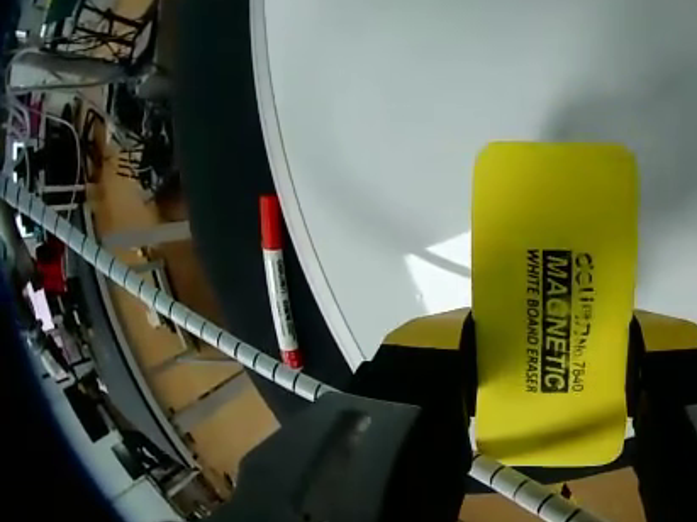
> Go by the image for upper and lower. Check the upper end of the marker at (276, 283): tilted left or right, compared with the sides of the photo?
left
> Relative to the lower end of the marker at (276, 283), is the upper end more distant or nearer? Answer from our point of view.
nearer
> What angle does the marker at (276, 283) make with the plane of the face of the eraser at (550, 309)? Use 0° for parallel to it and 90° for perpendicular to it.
7 degrees
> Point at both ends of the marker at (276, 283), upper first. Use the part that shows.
(269, 193) and (294, 370)
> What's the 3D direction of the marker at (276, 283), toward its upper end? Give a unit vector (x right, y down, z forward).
(-0.04, -0.96, -0.26)
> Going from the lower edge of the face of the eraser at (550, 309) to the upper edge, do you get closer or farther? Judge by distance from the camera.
closer
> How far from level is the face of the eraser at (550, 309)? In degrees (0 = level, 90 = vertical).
8 degrees
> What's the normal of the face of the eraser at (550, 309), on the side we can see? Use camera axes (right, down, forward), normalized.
(-0.54, 0.12, -0.83)
